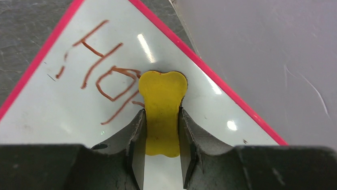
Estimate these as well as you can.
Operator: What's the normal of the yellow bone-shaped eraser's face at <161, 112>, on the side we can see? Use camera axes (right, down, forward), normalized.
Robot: x=-0.05, y=0.04, z=-1.00
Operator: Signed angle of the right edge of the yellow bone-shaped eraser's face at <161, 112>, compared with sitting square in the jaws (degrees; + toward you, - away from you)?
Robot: 4
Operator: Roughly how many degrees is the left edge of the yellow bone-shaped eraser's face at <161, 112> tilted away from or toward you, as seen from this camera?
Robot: 5 deg away from me.
